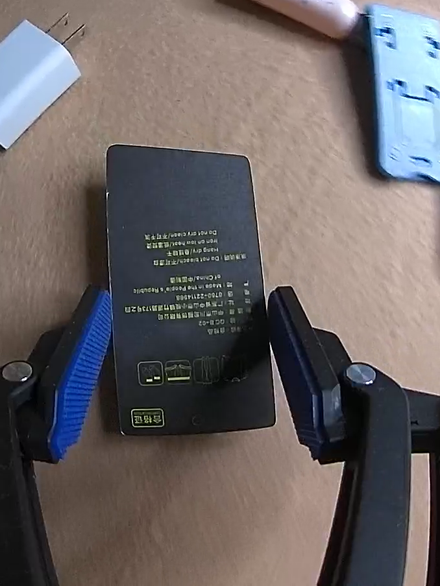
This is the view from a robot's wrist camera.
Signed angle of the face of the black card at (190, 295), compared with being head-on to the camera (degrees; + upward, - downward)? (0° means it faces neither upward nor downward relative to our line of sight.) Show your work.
Normal (right, down, forward): (0.06, -0.06, -1.00)
Result: 3

